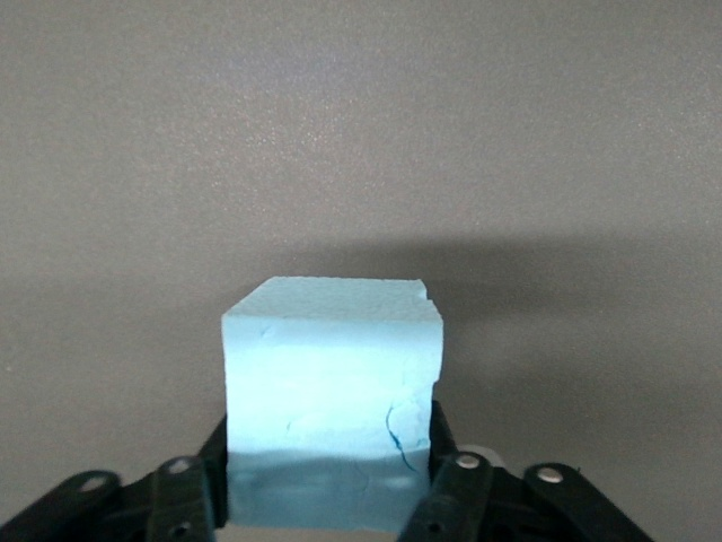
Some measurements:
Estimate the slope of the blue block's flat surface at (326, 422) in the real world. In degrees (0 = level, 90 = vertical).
2°
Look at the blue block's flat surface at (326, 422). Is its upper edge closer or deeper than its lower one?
closer
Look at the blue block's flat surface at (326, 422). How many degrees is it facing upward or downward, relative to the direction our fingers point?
downward by 3°
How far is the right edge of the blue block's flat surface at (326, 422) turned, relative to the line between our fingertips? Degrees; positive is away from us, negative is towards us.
0
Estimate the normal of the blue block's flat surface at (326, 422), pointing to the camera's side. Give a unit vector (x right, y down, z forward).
[-0.02, 0.12, -0.99]
